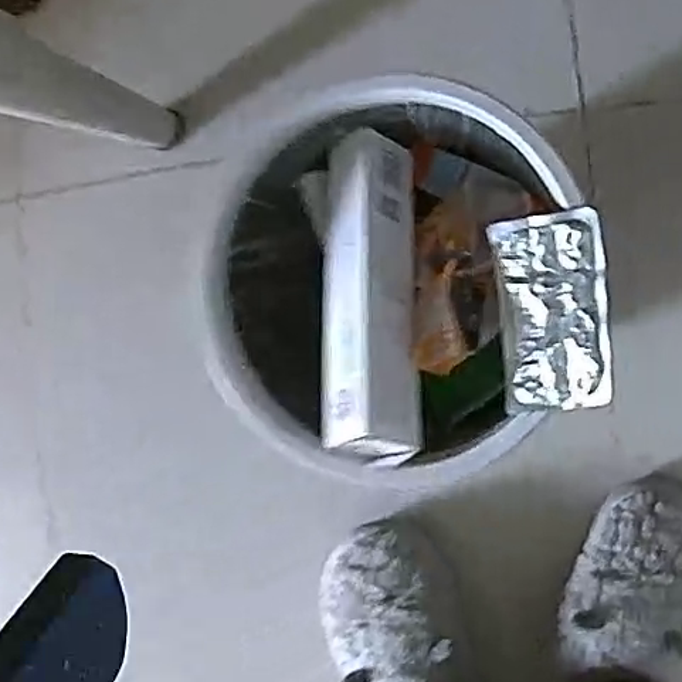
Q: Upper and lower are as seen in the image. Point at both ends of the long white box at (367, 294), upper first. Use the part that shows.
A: (370, 126) and (367, 462)
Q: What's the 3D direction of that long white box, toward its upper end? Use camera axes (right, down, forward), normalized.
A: [0.01, -0.94, 0.35]
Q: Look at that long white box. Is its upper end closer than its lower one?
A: nope
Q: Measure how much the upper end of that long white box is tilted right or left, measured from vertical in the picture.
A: right by 1°
